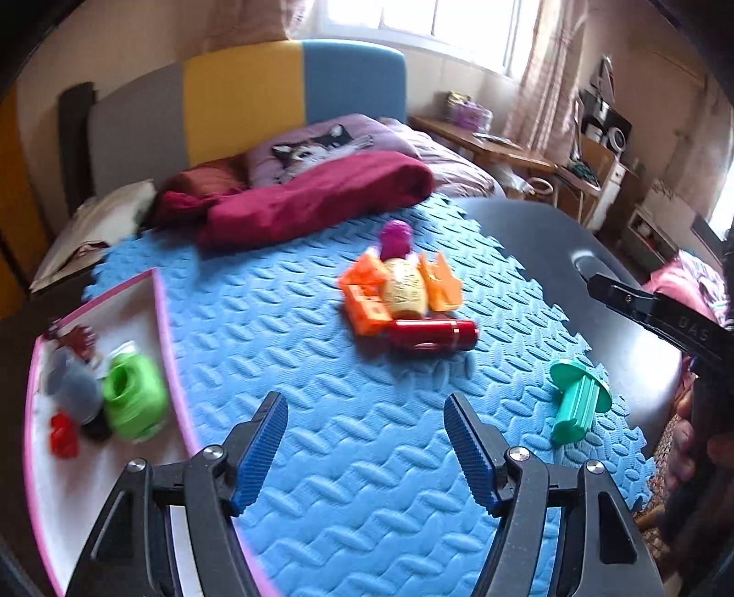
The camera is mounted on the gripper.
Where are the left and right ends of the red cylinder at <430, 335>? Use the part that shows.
<382, 334> and <478, 337>
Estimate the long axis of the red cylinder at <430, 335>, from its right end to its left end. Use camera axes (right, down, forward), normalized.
x=-1.00, y=-0.04, z=-0.06
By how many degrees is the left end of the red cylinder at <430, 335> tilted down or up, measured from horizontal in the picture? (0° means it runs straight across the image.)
up by 2°
